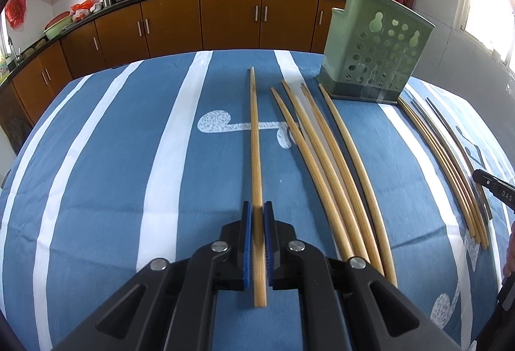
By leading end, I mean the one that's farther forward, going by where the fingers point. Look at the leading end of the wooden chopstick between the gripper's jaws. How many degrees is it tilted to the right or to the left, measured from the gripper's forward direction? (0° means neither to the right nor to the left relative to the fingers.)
To the left by 2 degrees

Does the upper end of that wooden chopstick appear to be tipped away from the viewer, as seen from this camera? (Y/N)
Y

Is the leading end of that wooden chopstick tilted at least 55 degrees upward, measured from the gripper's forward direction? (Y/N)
N

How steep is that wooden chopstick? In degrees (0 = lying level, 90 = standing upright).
2 degrees

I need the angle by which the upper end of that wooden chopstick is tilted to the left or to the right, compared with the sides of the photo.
To the left by 2 degrees

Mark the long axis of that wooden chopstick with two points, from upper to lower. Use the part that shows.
252,67 and 260,307

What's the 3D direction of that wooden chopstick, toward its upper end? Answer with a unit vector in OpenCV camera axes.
x=-0.03, y=-0.82, z=0.57

